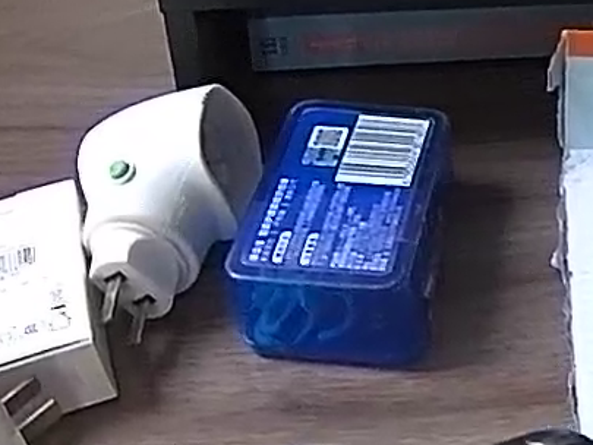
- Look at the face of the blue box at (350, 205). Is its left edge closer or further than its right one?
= Further
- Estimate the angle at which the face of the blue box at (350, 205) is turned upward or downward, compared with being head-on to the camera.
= 50° up
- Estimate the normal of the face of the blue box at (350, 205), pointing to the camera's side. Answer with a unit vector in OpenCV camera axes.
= x=-0.14, y=-0.75, z=-0.64
